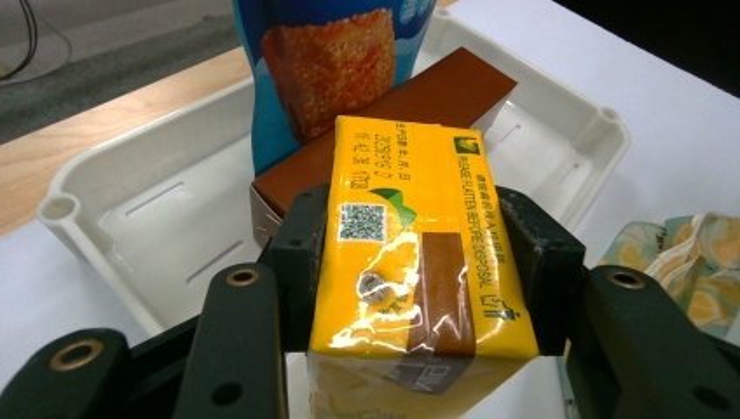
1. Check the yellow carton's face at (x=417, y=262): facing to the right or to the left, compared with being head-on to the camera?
right
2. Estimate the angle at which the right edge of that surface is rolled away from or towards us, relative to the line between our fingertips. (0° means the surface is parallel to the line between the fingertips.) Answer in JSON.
{"direction": "away", "degrees": 5}
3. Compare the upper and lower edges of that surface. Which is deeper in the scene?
upper
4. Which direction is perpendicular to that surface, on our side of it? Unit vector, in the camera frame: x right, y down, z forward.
(0.09, -0.61, -0.79)
